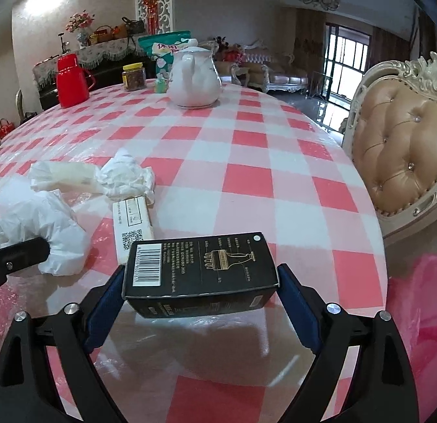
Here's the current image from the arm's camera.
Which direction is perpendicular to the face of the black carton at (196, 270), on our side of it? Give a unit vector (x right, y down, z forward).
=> (0.04, -0.72, -0.70)
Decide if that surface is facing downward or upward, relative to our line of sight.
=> up
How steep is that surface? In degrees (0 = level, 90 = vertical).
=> 2 degrees
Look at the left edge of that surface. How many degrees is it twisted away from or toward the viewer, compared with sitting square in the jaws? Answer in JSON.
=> {"direction": "away", "degrees": 1}
